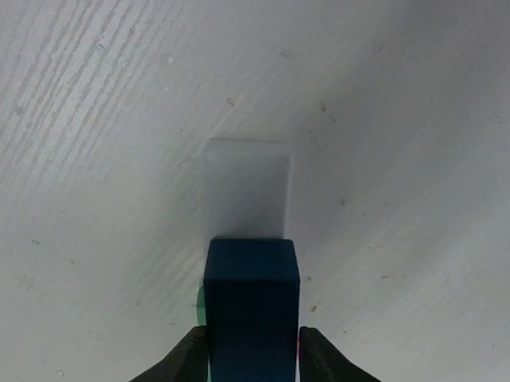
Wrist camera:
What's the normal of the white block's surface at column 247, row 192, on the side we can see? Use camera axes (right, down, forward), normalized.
(0.02, 0.29, -0.96)
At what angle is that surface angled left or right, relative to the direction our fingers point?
2 degrees right
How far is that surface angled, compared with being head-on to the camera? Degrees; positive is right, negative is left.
0
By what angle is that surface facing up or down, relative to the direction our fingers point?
23 degrees up
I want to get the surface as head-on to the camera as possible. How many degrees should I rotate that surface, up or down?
turn it 17 degrees up
